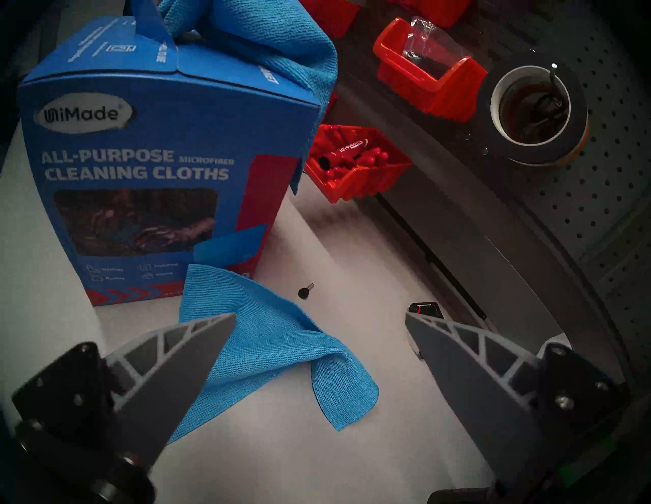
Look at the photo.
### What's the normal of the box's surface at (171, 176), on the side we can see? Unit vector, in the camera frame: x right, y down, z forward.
x=0.41, y=0.80, z=-0.44

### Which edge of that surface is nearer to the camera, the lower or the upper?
upper

